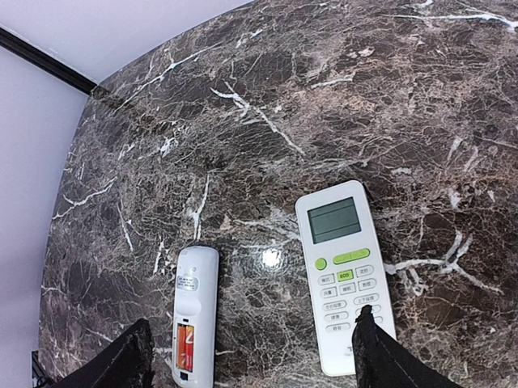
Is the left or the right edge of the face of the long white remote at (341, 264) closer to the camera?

right

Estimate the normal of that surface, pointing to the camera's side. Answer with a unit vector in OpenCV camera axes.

(-0.49, -0.29, -0.82)

